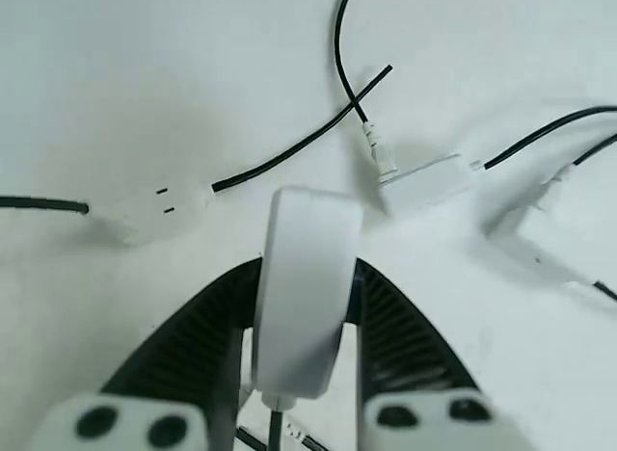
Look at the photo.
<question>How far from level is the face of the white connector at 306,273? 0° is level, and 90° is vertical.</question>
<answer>11°</answer>
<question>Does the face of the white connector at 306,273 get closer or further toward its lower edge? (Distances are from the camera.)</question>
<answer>further</answer>
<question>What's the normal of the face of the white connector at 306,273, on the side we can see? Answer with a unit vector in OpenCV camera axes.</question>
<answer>x=-0.01, y=0.08, z=-1.00</answer>
